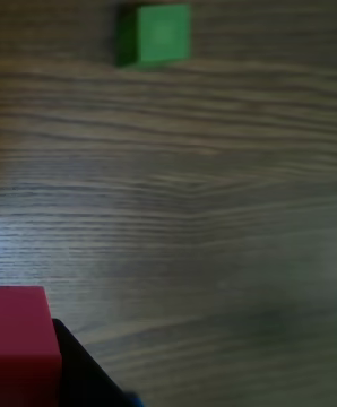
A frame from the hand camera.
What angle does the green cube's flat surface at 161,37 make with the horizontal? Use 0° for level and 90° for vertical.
1°
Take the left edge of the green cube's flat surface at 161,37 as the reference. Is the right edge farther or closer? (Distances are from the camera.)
farther
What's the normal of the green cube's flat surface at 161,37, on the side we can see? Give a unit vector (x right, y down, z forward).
x=0.54, y=0.15, z=-0.83
